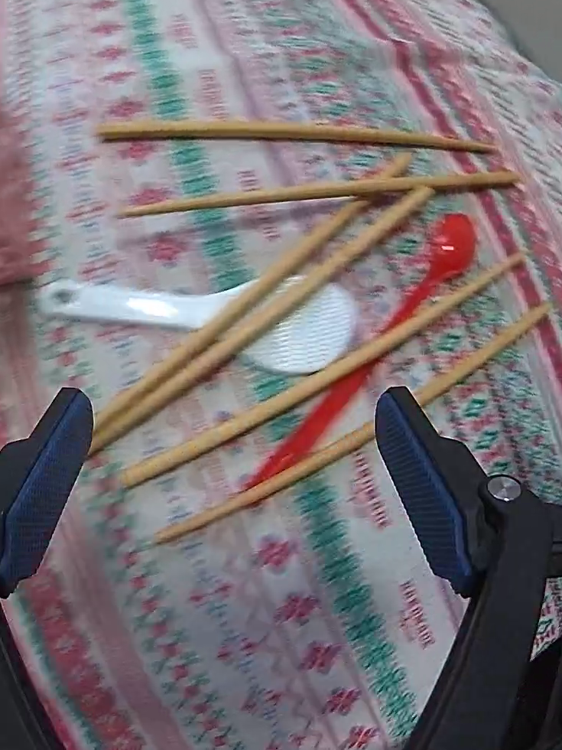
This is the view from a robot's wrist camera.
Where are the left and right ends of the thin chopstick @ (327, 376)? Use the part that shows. (121, 481) and (521, 252)
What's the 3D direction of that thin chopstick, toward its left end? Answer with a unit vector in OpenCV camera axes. (-0.86, 0.46, -0.24)
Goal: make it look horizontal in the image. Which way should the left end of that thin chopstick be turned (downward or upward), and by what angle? Turn it up by 30°
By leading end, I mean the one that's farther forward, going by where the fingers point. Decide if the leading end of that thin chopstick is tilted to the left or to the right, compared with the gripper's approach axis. Right
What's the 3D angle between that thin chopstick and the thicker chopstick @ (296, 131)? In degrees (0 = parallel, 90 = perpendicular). 23°
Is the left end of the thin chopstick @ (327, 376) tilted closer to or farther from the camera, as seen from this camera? Closer
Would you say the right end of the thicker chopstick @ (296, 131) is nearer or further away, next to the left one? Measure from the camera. Further away
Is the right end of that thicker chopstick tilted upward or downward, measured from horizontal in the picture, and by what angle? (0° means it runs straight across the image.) Down by 2°
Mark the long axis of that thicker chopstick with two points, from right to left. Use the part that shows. (495, 149) and (95, 132)
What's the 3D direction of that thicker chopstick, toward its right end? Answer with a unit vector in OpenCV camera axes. (0.97, -0.07, 0.23)
